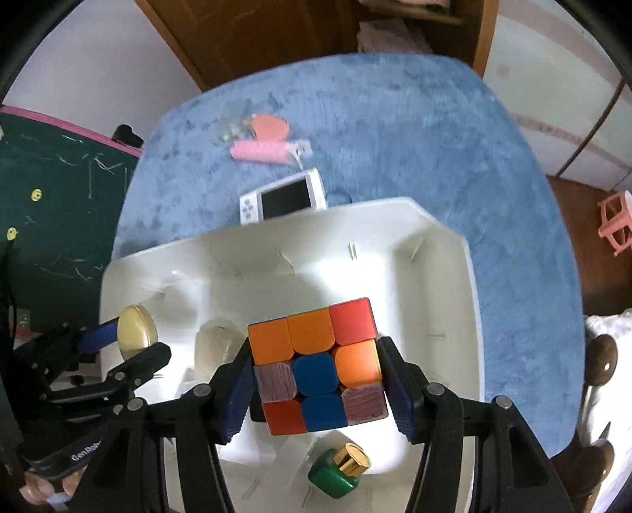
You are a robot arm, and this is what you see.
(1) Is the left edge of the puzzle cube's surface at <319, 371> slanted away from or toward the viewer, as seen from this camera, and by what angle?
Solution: away from the viewer by 4 degrees
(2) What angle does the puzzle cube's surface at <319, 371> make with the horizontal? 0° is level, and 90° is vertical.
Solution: 7 degrees
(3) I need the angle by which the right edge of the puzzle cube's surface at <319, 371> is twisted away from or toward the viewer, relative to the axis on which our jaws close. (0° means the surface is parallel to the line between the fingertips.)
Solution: toward the viewer by 4 degrees
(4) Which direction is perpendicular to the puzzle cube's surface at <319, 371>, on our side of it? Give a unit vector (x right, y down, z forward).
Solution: (-0.08, -0.28, -0.96)
